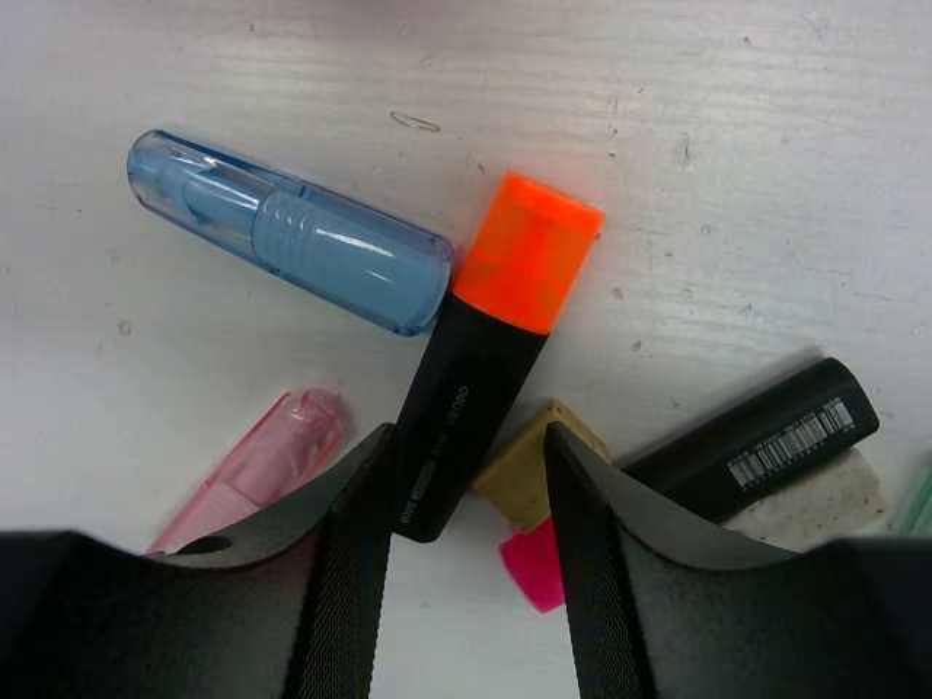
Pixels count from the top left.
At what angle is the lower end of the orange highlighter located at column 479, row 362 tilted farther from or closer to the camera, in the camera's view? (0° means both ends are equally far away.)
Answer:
farther by 23°
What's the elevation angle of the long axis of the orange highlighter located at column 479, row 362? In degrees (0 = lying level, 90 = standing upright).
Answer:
2°
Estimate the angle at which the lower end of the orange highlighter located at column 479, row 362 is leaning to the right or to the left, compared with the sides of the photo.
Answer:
left by 23°
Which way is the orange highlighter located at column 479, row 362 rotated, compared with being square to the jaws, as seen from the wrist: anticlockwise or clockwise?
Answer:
clockwise
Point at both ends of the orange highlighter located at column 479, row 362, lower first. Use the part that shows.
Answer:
column 406, row 536 and column 551, row 189
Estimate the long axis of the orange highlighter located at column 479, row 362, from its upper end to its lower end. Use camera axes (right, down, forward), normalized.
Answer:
[-0.35, 0.87, 0.34]
